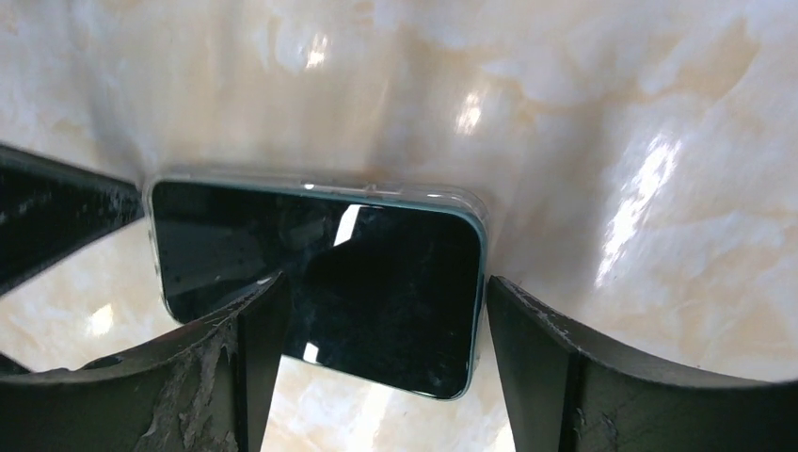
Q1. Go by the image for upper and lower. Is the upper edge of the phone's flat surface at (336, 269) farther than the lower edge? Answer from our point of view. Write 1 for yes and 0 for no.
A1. 0

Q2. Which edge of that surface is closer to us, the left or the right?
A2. Right

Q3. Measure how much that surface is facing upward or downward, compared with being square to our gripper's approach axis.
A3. 32 degrees up

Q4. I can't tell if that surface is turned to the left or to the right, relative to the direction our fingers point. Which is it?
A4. Left

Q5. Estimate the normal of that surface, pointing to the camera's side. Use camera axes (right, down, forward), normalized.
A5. (-0.33, 0.28, -0.90)

